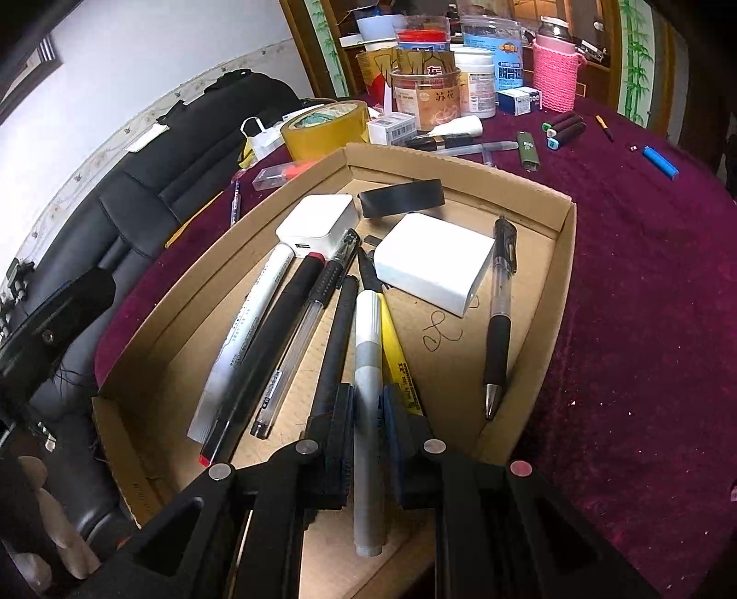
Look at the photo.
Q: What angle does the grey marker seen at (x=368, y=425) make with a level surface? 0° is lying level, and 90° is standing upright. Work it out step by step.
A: Ends: lower (x=367, y=556); upper (x=368, y=290)
Axis, upper to lower (right, down, forward): x=0.00, y=0.81, z=-0.58
Up: x=-0.14, y=-0.54, z=-0.83
Result: 2 deg
